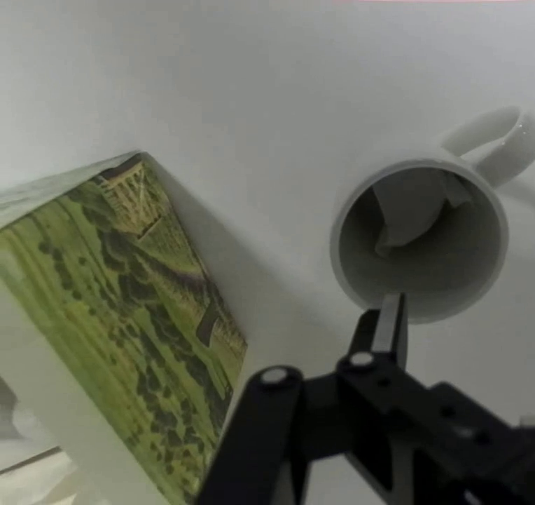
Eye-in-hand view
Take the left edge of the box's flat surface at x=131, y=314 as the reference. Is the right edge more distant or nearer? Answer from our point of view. more distant
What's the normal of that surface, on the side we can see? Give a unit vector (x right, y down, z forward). x=0.92, y=-0.30, z=-0.26
